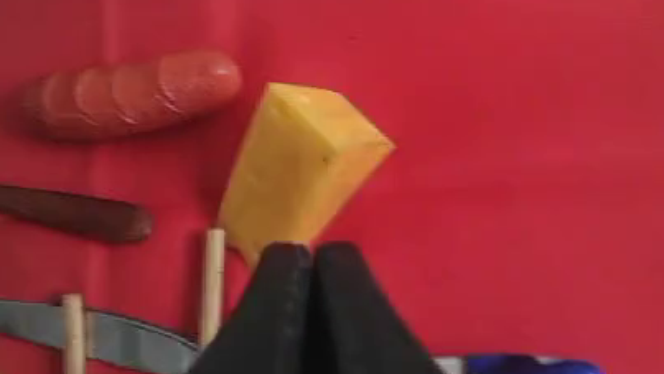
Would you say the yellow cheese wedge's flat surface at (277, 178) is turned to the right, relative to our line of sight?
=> No.
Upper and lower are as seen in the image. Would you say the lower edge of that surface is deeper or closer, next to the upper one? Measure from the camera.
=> Deeper.
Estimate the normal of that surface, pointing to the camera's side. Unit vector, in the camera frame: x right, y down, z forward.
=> (-0.63, 0.27, -0.73)
